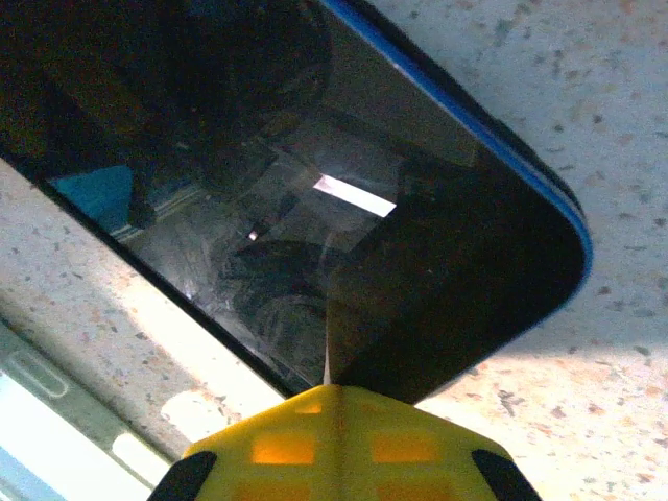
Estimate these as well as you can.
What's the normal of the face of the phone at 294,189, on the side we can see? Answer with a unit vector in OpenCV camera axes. [-0.26, 0.38, -0.89]
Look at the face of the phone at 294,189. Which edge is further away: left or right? Left
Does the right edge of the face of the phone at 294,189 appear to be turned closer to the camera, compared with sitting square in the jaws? Yes
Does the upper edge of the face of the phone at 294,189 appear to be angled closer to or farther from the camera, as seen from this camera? Closer
